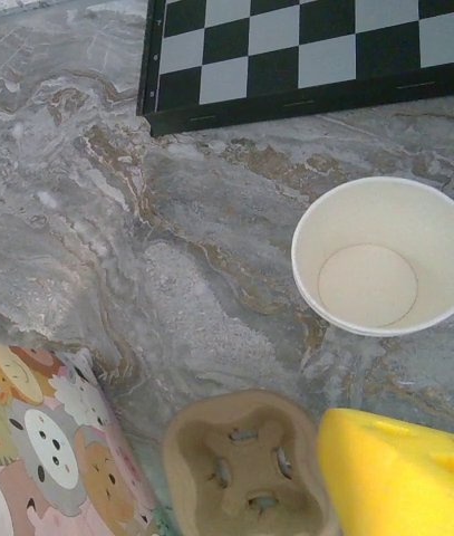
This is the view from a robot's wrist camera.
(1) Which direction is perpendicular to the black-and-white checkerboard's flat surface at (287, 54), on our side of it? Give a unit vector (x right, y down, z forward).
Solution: x=-0.19, y=-0.25, z=-0.95
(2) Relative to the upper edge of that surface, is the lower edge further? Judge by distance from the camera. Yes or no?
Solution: no
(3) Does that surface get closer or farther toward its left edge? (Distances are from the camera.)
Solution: farther
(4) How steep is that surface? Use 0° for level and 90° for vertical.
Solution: 0 degrees
